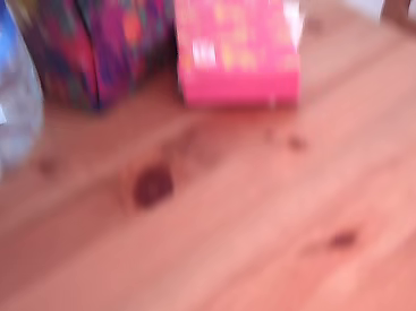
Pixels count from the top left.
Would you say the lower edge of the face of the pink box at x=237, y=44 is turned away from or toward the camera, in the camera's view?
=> toward the camera
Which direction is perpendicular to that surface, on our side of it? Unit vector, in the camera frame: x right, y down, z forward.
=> x=-0.08, y=-0.73, z=-0.68
